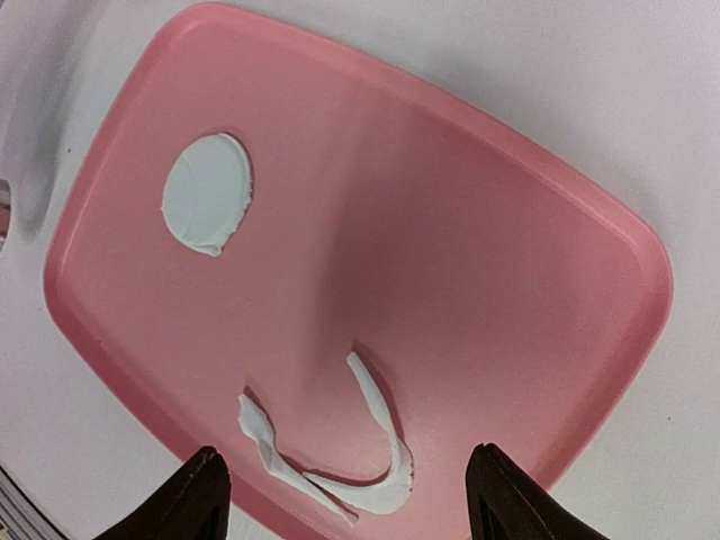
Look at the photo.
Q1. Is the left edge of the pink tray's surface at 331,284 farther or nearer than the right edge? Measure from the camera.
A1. farther

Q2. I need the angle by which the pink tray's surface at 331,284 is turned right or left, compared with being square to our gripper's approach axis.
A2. 14 deg left

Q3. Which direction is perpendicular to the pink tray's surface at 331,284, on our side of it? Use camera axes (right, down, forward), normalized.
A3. [-0.19, -0.01, -0.98]

